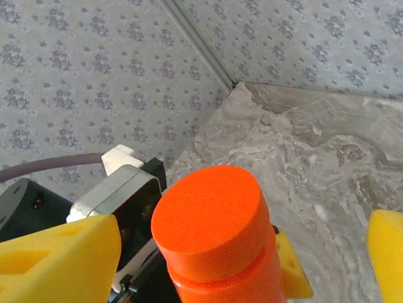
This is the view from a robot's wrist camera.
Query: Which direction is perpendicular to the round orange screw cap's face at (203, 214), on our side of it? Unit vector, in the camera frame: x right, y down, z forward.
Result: x=-0.31, y=-0.78, z=-0.55
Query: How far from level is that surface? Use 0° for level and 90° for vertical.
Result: 19 degrees.
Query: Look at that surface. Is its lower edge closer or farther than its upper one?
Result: Closer.
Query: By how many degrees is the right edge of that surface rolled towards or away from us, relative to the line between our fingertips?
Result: Towards us by 13 degrees.
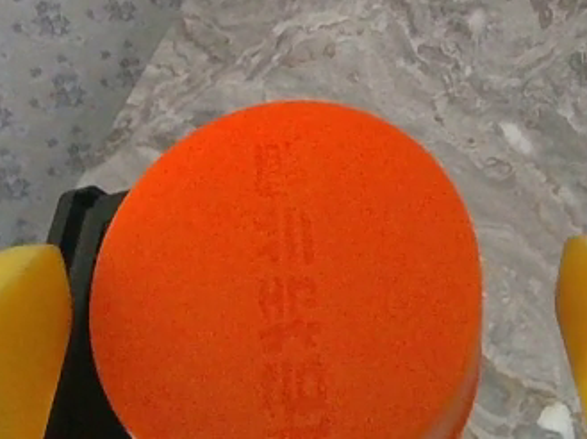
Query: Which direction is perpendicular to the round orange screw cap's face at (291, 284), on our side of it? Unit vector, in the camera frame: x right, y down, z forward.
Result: x=-0.10, y=-0.40, z=-0.91
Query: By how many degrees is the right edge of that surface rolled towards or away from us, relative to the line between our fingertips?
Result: Towards us by 4 degrees.
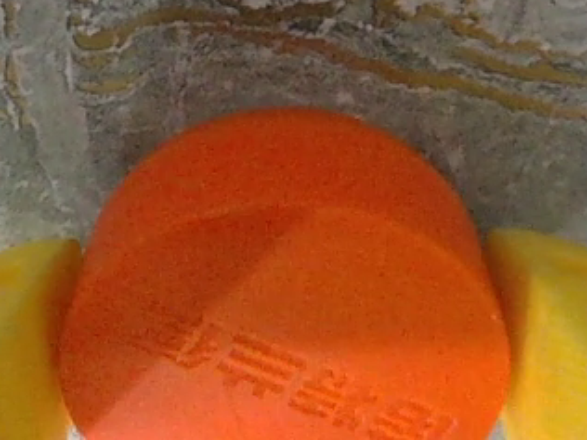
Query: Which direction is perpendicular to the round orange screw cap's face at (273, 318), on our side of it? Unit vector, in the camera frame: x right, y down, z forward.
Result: x=0.03, y=0.61, z=-0.79
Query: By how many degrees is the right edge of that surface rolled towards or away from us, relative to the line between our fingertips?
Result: Away from us by 1 degree.
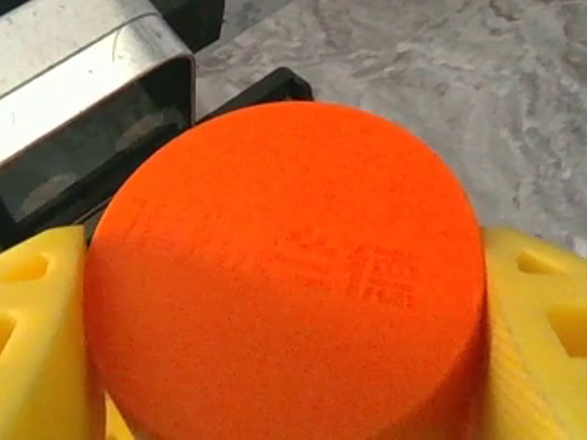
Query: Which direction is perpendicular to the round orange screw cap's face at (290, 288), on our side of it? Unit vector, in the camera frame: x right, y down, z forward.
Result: x=-0.04, y=-0.49, z=-0.87
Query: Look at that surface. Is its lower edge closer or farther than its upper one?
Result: Closer.
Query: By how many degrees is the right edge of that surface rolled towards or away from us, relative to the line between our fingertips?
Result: Towards us by 3 degrees.
